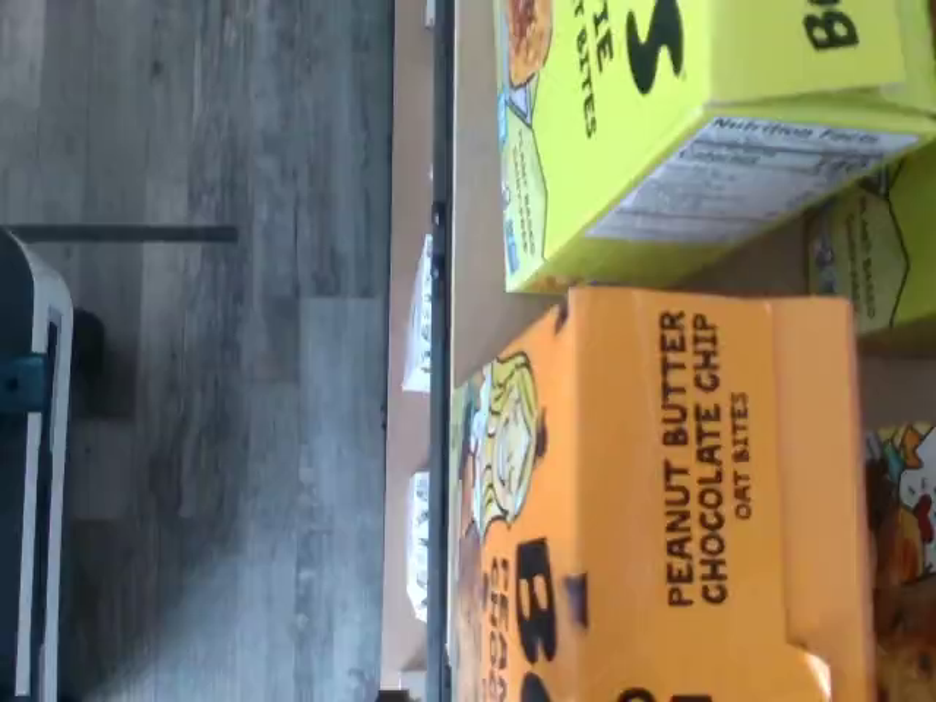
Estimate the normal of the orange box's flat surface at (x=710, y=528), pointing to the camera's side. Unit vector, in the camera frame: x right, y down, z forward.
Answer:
[0.12, -0.14, -0.98]
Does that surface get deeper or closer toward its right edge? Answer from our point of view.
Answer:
deeper
